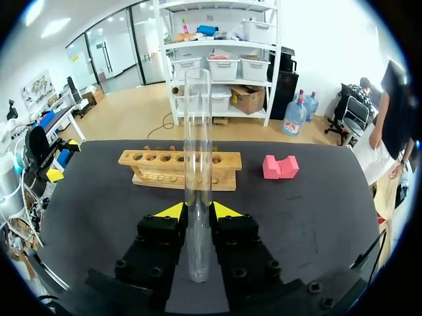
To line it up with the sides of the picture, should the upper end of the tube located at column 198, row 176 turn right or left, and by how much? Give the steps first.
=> Ends: upper column 198, row 68; lower column 199, row 282
Result: 0 degrees.
